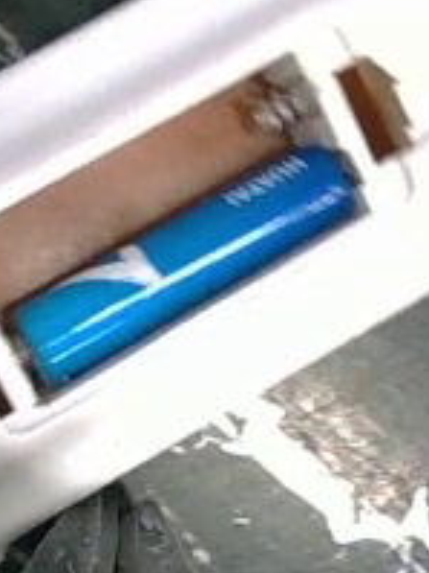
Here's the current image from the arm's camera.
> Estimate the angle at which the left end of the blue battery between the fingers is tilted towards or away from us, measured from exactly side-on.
Towards us by 10 deg
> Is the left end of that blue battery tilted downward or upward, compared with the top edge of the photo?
Downward
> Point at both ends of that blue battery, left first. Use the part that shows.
(28, 355) and (340, 163)
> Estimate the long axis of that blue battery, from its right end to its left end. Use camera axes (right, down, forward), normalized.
(-0.84, 0.52, -0.17)
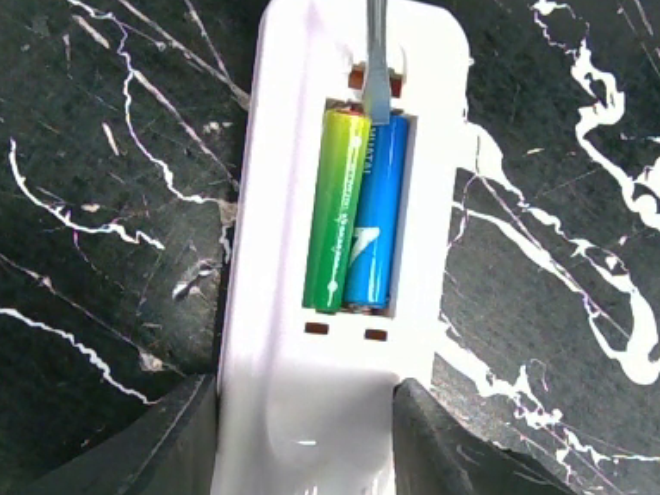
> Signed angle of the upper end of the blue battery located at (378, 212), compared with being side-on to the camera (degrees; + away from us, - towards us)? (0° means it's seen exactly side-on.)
6
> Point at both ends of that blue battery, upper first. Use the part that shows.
(391, 114) and (365, 307)
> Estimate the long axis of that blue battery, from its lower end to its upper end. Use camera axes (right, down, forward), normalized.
(0.13, -0.99, 0.05)
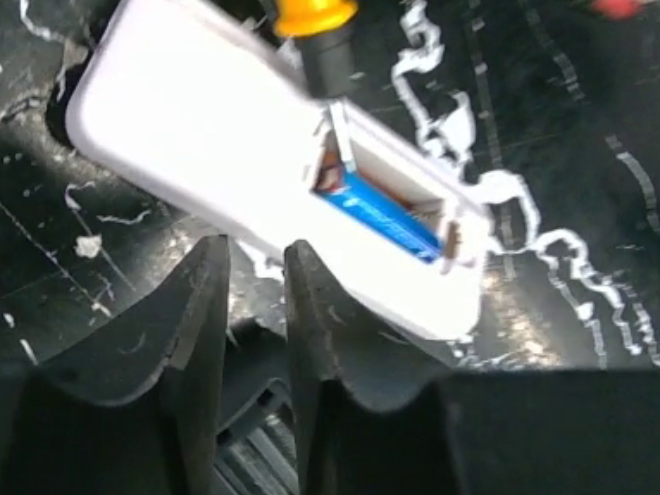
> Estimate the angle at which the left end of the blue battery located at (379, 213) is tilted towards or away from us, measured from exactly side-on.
Towards us by 38 deg
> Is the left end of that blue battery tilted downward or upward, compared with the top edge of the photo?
Upward
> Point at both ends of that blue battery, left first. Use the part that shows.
(319, 172) and (441, 255)
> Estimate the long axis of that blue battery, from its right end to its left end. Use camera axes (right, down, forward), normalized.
(-0.69, -0.42, -0.59)
